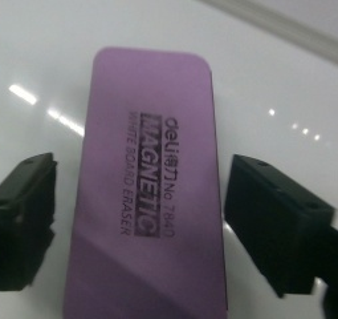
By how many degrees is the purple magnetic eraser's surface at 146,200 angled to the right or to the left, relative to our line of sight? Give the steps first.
Normal (right, down, forward): x=0.20, y=-0.35, z=-0.91
Result: Right by 8 degrees.
